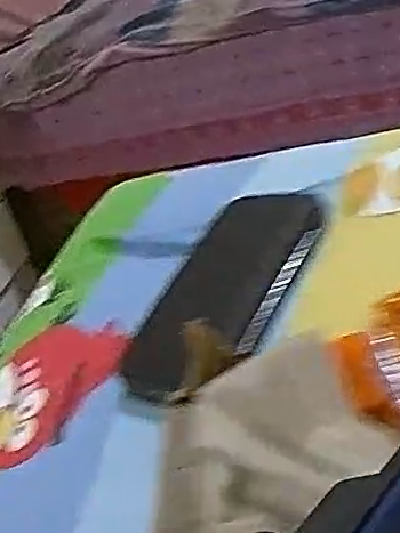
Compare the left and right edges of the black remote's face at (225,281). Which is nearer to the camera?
Right.
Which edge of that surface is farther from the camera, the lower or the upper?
Upper.
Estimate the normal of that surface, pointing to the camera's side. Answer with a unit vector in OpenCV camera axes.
[-0.42, -0.76, -0.50]
